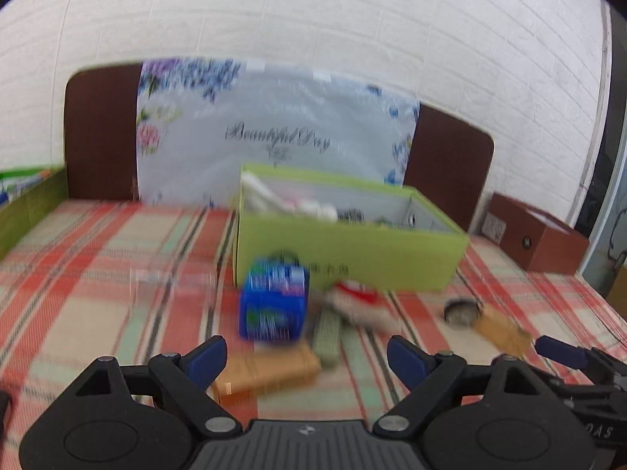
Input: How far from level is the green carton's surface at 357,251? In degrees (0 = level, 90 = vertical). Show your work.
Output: Normal (right, down, forward): x=0.19, y=0.51, z=-0.84
Up: x=0.19, y=-0.88, z=-0.44
Result: 88 deg
